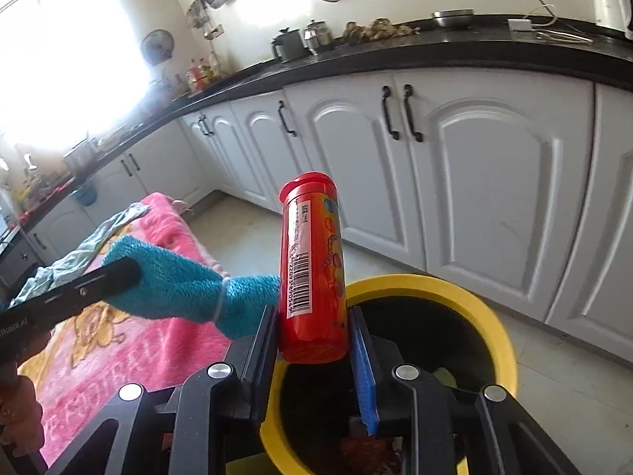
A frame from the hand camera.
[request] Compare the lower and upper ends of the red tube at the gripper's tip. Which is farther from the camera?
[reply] upper
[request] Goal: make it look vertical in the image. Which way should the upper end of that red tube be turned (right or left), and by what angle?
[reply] turn it 3 degrees right
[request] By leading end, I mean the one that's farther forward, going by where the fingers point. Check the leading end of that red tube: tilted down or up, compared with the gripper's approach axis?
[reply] up
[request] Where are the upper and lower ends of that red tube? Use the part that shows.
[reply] (x=306, y=172) and (x=316, y=364)
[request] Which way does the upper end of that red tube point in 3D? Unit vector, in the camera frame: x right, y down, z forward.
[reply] (-0.05, -0.81, 0.59)
